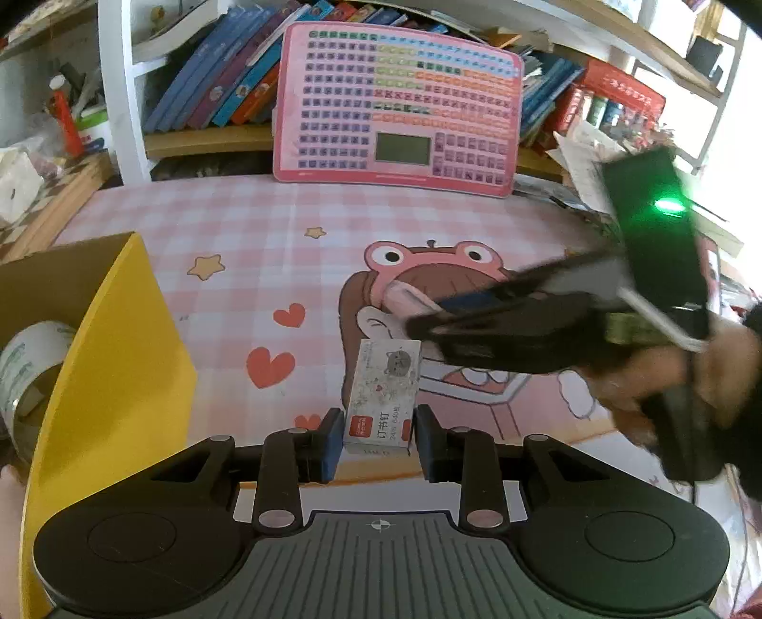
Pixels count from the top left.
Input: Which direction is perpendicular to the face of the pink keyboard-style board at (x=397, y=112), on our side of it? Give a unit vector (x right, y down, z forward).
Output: [0.15, 0.39, -0.91]
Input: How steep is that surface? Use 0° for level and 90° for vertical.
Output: 65 deg
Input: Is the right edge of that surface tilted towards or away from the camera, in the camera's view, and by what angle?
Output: 12 deg away
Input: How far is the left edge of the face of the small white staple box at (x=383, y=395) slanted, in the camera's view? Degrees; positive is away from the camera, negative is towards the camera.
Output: 5
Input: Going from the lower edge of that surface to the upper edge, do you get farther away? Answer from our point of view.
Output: Yes
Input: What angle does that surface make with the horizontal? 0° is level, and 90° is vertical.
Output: 12 deg
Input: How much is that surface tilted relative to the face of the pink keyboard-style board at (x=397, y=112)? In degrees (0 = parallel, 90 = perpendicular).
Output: 66 deg
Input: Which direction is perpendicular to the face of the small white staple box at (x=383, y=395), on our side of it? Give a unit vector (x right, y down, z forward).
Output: [-0.08, -0.66, -0.74]
